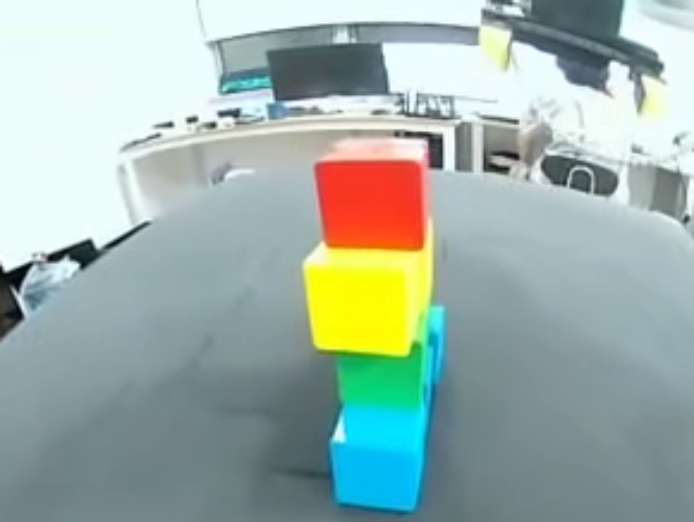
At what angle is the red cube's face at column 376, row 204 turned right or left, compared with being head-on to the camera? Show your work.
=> Normal (right, down, forward): [-0.11, 0.27, -0.96]
Result: left by 4°
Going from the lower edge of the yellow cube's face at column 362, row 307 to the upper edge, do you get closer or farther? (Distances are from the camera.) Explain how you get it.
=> Normal (right, down, forward): [-0.15, 0.28, -0.95]
Result: closer
